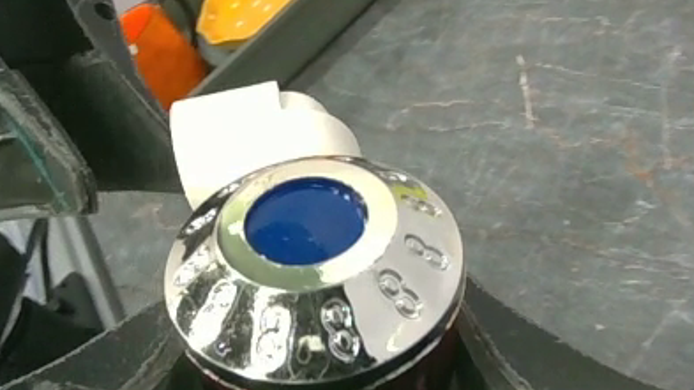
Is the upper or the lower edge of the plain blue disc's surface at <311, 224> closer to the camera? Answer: Lower.
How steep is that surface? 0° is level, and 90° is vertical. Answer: 24°.
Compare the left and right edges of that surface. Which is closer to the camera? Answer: Right.
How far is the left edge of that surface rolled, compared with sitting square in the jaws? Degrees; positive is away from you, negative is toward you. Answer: 9
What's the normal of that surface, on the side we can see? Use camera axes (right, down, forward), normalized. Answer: (-0.15, -0.73, -0.67)
